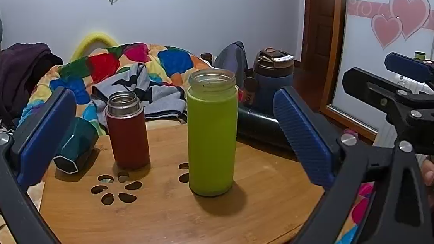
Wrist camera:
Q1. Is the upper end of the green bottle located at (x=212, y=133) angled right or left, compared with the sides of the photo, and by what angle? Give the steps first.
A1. Ends: upper (x=213, y=68); lower (x=209, y=197)
Result: Right by 2 degrees.

